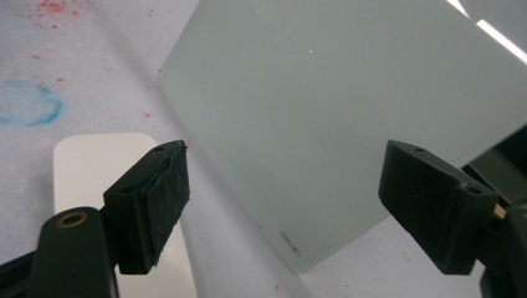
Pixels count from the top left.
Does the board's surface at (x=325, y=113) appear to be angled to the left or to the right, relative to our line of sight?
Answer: to the left
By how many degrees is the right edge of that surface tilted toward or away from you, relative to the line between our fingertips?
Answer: toward me by 31°
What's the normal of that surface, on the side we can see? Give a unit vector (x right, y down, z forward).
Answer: x=-0.52, y=0.13, z=-0.85
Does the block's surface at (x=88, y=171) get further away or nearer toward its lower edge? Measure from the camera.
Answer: nearer
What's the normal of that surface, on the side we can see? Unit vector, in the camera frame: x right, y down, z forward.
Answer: x=0.34, y=-0.58, z=-0.74
